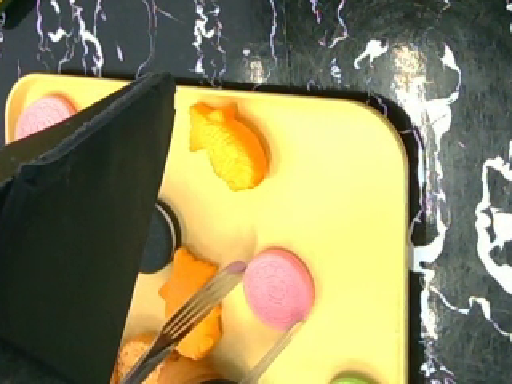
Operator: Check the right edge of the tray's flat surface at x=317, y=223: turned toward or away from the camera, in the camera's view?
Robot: toward the camera
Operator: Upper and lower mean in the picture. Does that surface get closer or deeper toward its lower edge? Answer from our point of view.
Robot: deeper
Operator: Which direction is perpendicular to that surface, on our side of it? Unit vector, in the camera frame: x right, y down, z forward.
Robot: [-0.57, 0.28, -0.78]
